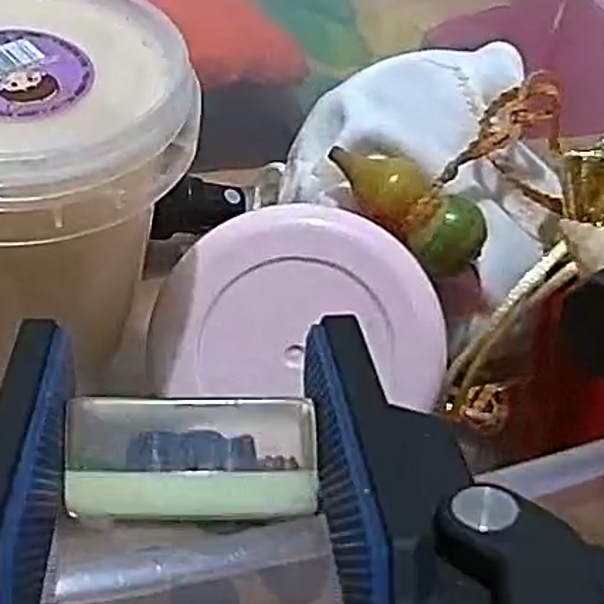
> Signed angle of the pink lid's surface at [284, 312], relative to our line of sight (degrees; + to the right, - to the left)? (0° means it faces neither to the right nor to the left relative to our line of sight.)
-1
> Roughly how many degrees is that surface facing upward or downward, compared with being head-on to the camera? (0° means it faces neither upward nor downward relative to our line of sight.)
0 degrees
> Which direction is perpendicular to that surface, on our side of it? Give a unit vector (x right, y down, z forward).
(0.00, -0.01, -1.00)
